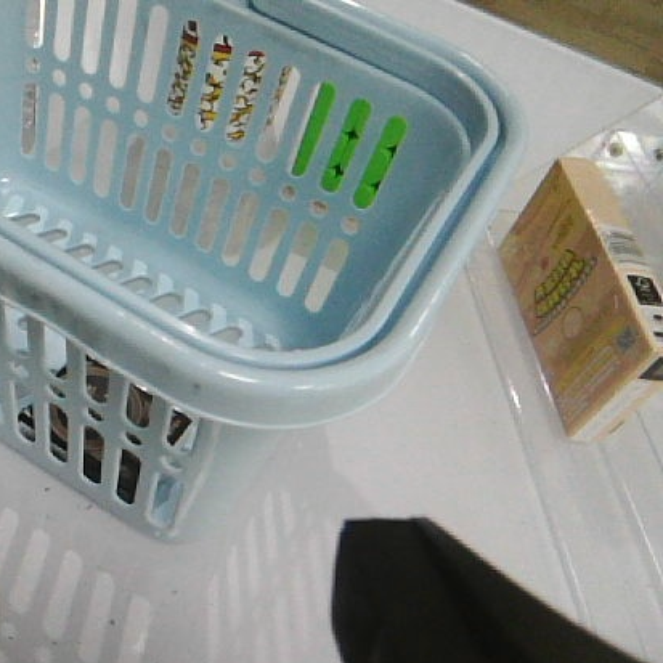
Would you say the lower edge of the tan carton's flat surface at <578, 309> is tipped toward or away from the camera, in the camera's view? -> toward
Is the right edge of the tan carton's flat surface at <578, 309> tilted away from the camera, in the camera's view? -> no
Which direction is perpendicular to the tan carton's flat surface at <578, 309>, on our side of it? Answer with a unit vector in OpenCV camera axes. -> (-0.94, -0.10, -0.34)
